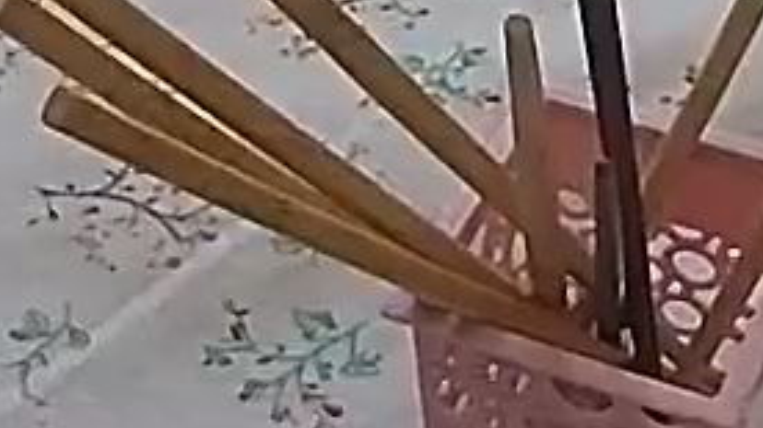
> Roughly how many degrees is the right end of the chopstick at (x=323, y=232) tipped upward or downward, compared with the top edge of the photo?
24 degrees down.
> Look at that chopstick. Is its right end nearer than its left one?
No.
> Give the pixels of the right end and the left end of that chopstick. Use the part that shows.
(x=605, y=353) and (x=45, y=98)
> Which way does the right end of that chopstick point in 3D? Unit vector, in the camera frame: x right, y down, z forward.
x=0.65, y=0.31, z=0.69
